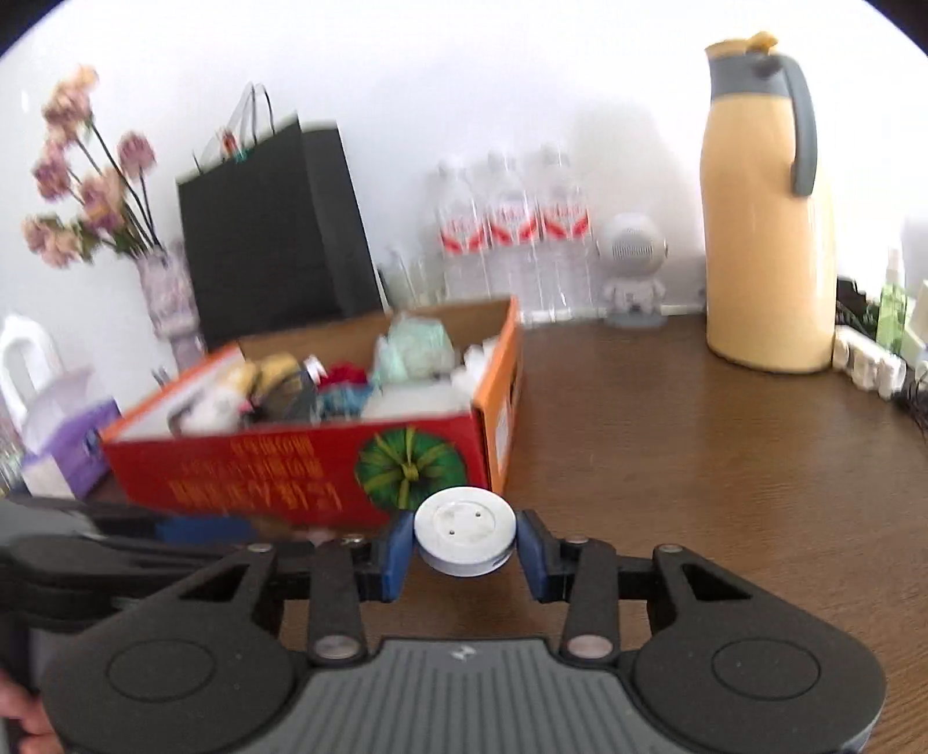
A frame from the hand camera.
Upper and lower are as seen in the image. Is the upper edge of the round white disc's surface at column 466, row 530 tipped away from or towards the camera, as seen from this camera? Away
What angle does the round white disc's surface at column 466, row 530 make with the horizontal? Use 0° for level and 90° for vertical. 14 degrees
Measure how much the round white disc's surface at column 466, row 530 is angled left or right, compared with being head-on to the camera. Left by 2 degrees
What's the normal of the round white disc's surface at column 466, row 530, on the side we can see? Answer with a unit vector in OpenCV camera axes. x=-0.03, y=-0.84, z=-0.55
